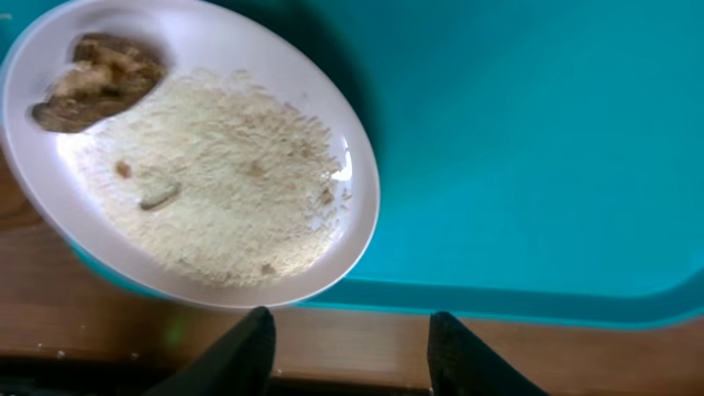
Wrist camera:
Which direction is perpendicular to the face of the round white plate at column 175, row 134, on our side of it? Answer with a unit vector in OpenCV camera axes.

(-0.04, 0.58, -0.81)

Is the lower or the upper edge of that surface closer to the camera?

upper

